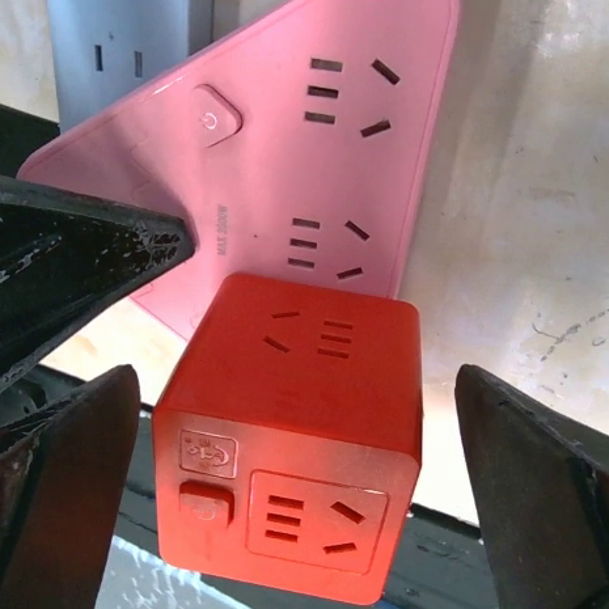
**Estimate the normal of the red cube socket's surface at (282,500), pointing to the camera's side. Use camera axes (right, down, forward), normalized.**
(-0.17, 0.41, -0.90)

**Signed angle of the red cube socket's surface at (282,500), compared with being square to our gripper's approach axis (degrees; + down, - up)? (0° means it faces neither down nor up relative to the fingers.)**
-26

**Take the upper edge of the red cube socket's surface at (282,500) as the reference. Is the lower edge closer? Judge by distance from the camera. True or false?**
false

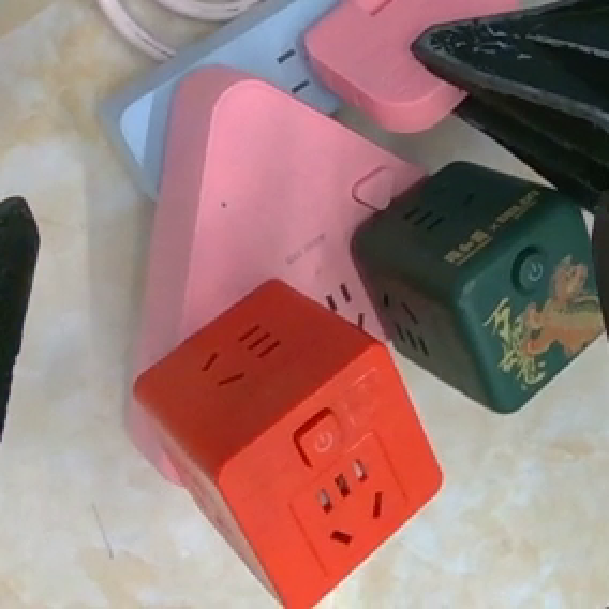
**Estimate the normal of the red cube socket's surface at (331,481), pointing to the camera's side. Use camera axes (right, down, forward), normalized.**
(0.48, 0.26, -0.84)

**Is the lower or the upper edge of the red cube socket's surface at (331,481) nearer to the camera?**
upper

